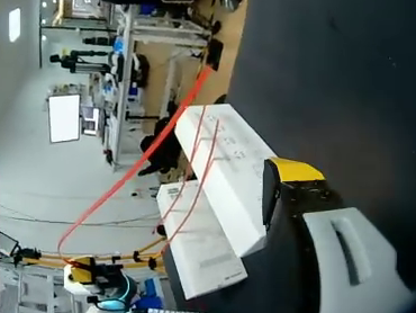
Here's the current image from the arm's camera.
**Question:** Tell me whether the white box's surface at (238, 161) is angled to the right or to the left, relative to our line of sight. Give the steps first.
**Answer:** Normal (right, down, forward): x=0.26, y=-0.73, z=-0.64
Result: to the right

